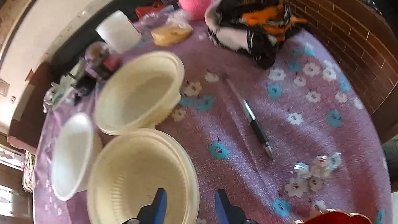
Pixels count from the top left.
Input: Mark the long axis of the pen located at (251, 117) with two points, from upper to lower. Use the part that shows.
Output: (225, 76) and (272, 160)
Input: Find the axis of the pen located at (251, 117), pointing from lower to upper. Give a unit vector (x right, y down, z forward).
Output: x=-0.30, y=-0.75, z=0.59
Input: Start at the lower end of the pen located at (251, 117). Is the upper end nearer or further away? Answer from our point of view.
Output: Further away.
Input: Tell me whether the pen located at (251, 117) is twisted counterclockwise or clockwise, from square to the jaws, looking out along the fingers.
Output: CCW.
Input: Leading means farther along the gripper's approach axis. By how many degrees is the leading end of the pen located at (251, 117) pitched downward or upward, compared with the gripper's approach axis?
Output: 50° up.
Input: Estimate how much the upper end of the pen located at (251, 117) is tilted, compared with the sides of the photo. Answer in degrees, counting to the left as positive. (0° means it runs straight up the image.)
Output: 29
